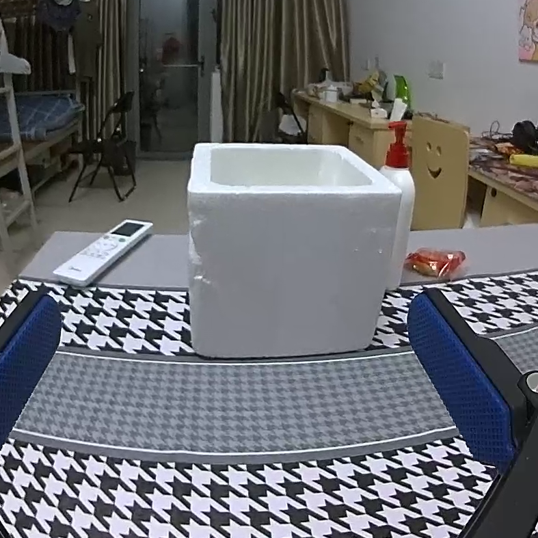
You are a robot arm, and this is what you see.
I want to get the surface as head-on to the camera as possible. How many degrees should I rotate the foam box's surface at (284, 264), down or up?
Turn it up by 29 degrees.

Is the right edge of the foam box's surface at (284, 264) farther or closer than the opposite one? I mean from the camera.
Farther.

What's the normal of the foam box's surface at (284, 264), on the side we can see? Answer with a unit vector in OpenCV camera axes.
[0.13, 0.48, -0.87]

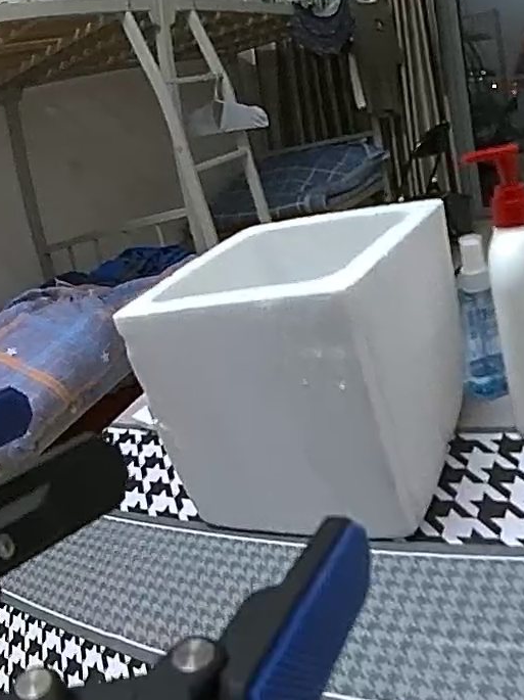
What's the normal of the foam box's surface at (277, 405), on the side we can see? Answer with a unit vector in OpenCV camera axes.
[-0.47, 0.45, -0.76]

